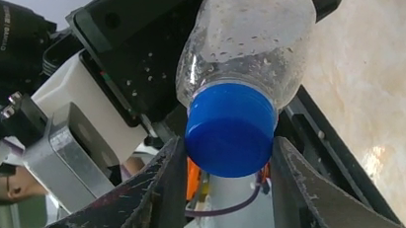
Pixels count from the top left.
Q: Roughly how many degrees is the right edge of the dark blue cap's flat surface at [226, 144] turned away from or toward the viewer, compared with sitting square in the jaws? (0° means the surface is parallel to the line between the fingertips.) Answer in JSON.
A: {"direction": "toward", "degrees": 5}
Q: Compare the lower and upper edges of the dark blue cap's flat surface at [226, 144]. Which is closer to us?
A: the upper edge
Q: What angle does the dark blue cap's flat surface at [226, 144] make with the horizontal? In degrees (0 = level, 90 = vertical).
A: 71°
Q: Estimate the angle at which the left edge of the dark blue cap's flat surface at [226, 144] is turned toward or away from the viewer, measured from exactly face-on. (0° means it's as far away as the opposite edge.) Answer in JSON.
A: {"direction": "away", "degrees": 8}
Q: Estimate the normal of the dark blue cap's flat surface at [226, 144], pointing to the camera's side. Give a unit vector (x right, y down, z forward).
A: [-0.17, 0.48, -0.86]
